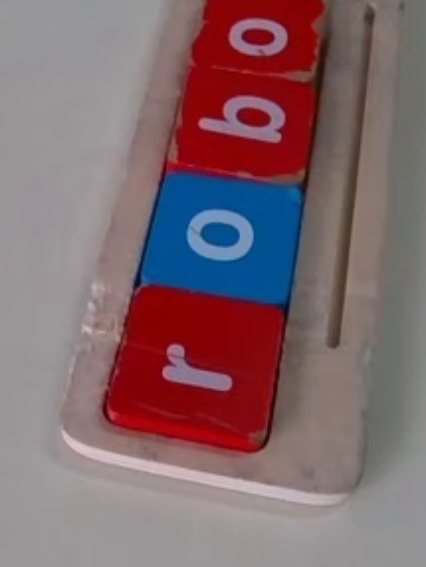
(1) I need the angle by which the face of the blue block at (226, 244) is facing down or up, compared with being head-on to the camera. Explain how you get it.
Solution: Normal (right, down, forward): x=0.07, y=-0.55, z=-0.83
Result: 37° up
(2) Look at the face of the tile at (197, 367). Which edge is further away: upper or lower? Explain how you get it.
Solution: Normal (right, down, forward): x=0.08, y=-0.54, z=-0.84
Result: upper
